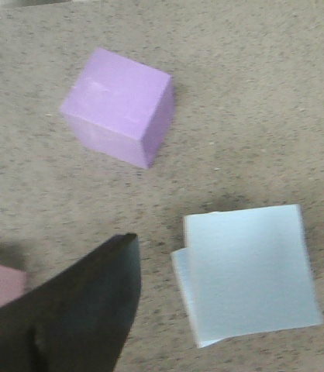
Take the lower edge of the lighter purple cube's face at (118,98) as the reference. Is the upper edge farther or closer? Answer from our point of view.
Farther.
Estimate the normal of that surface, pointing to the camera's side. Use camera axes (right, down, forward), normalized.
x=-0.03, y=-0.29, z=-0.96
